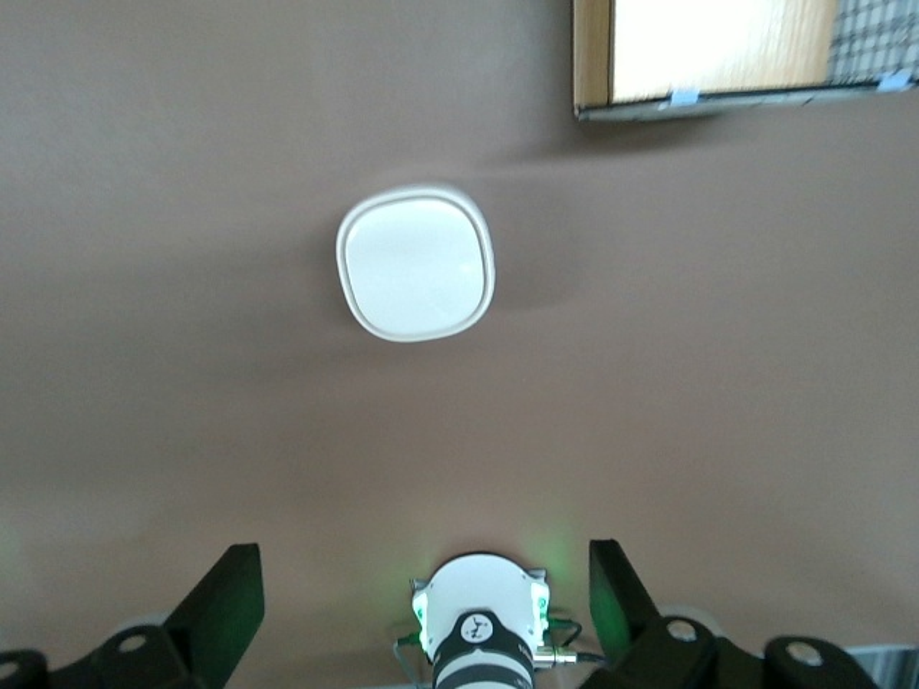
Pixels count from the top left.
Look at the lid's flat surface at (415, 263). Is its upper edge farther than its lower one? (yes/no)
no

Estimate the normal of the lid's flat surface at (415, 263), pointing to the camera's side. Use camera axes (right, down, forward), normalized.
x=-0.02, y=0.33, z=-0.94

